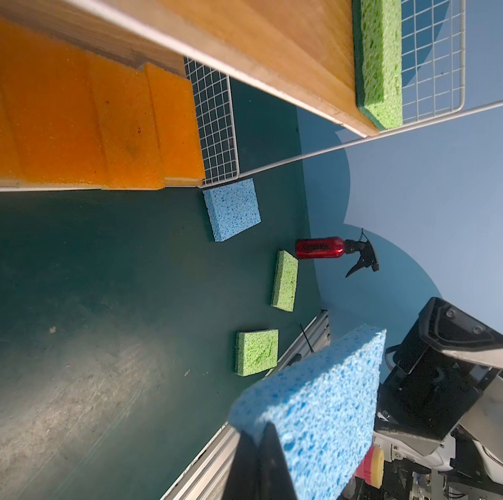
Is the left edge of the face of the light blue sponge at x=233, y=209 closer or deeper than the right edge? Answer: closer
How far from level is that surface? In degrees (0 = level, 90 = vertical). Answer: 1 deg
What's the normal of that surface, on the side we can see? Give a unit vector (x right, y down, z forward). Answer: x=0.81, y=-0.03, z=-0.58
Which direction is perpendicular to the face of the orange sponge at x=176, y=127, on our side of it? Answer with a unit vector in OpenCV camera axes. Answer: x=0.81, y=-0.03, z=-0.59
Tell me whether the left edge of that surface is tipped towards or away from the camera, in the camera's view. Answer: towards
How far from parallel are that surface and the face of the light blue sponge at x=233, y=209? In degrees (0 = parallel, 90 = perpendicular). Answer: 0 deg
